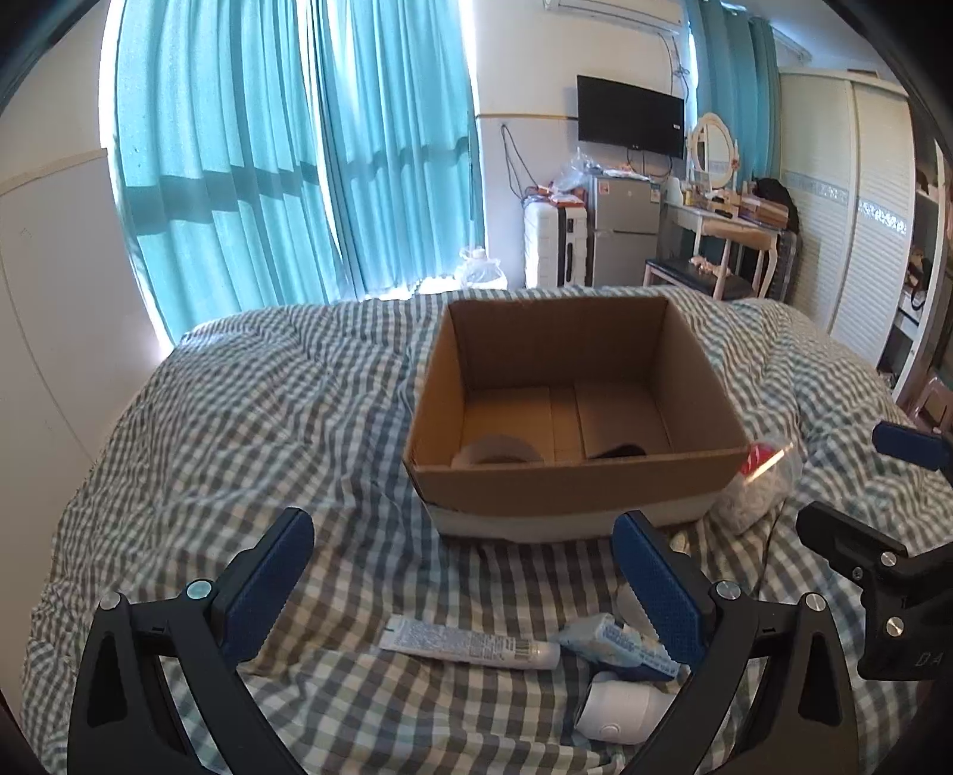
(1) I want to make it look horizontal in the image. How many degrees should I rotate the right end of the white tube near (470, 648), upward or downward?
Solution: turn it 9 degrees up
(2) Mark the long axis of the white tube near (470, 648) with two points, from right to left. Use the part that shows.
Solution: (560, 658) and (382, 629)
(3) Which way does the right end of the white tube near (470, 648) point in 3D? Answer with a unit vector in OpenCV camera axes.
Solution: x=0.99, y=0.13, z=-0.10
